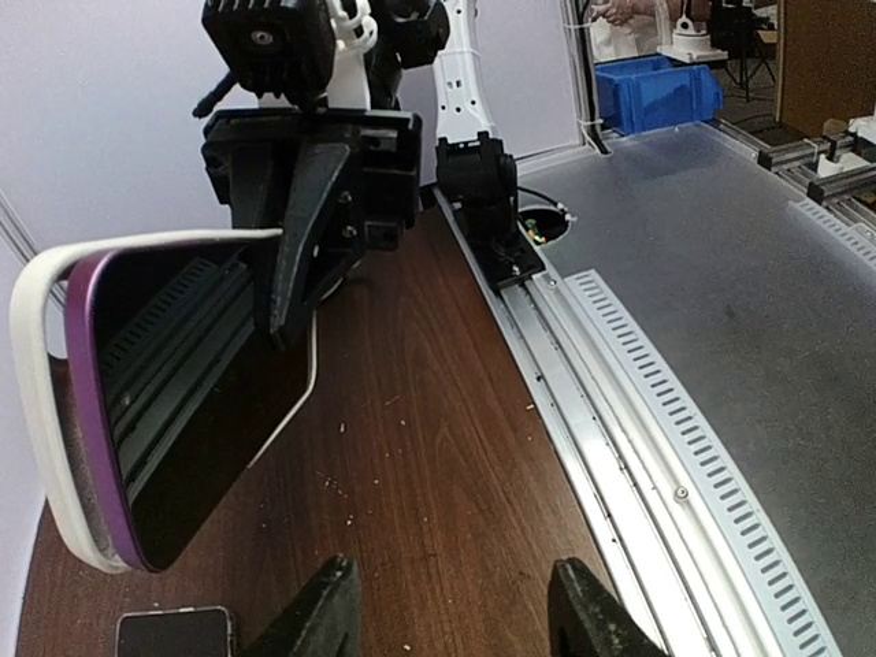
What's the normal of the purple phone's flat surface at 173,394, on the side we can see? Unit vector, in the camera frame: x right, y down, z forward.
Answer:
x=1.00, y=0.04, z=0.00
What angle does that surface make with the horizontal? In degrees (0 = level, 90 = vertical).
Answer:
73°.
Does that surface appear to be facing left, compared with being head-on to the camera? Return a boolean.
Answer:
False
